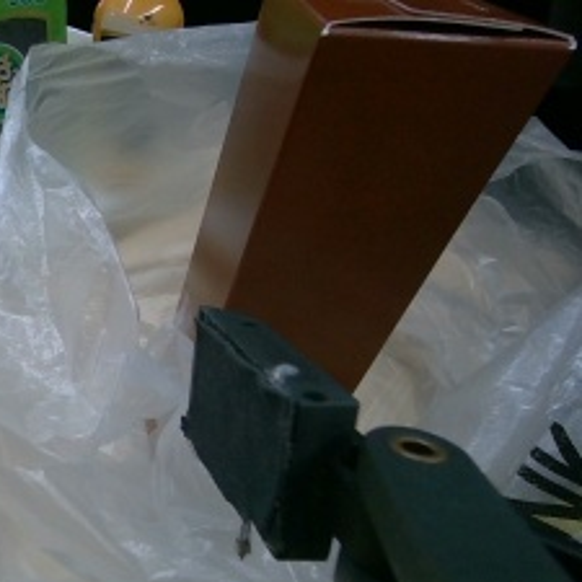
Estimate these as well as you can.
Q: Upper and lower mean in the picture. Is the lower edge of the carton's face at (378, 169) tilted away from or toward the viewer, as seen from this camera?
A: Away
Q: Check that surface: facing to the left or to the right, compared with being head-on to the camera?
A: Right
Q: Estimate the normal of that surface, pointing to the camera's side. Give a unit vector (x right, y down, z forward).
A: [0.24, 0.60, -0.76]
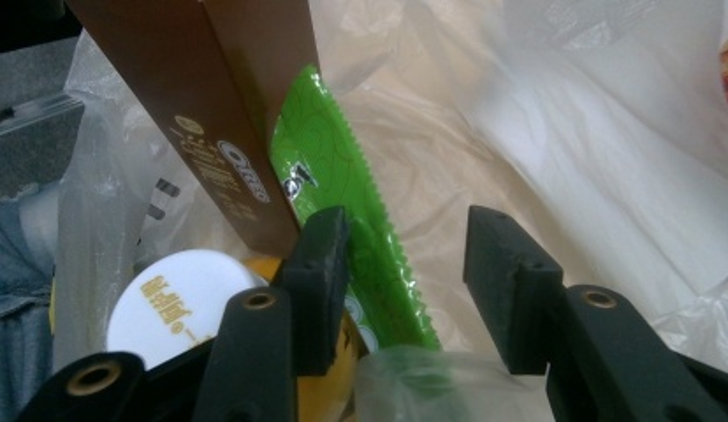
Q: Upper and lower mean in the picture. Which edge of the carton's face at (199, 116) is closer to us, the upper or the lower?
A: Upper
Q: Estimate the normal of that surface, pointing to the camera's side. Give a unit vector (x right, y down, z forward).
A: [-0.37, 0.81, -0.45]
